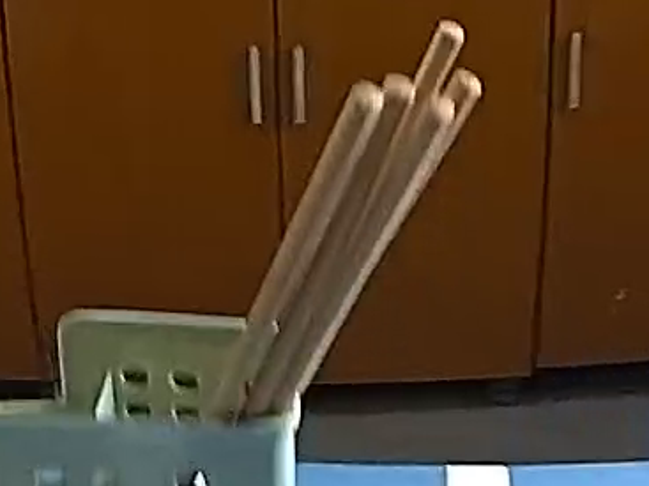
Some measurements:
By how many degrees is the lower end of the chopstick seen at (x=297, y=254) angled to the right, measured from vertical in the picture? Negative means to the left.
-25

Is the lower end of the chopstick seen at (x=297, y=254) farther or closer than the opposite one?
farther

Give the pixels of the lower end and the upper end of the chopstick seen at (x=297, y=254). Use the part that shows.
(x=216, y=422) and (x=377, y=85)

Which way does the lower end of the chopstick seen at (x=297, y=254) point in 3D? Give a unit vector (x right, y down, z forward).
[-0.33, 0.67, 0.66]

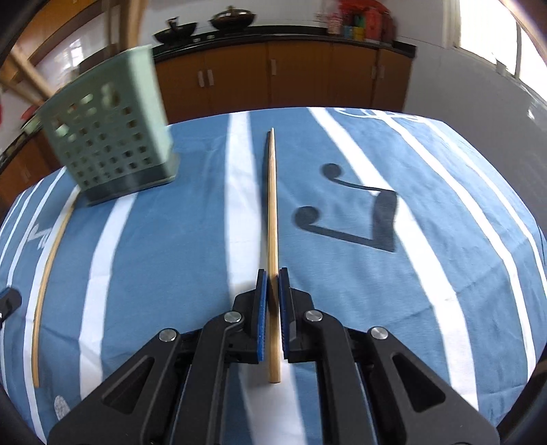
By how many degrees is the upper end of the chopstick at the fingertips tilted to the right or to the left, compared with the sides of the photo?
left by 1 degree

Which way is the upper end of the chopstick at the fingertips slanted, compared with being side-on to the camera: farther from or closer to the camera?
farther

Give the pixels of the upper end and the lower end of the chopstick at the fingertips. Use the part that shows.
(x=271, y=127) and (x=274, y=382)

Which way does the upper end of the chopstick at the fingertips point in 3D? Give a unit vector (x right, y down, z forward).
[-0.01, -0.78, 0.62]

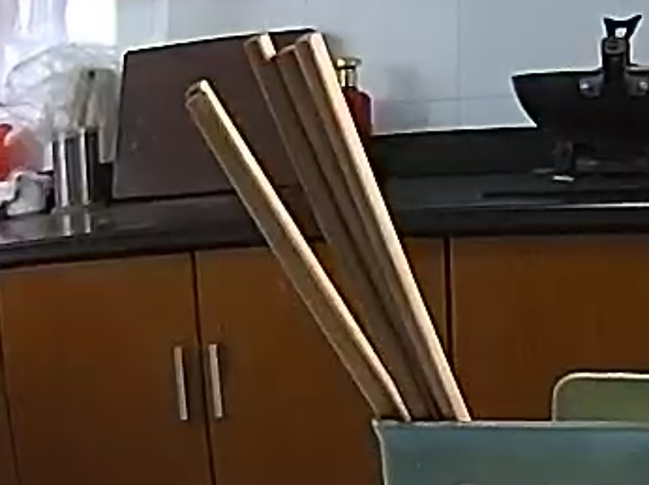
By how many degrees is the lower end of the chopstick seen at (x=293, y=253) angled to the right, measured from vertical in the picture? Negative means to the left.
32

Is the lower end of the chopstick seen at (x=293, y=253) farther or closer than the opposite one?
farther

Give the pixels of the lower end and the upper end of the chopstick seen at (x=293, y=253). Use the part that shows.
(x=399, y=420) and (x=193, y=84)

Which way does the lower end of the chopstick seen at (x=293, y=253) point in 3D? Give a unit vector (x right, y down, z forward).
[0.52, 0.83, 0.21]

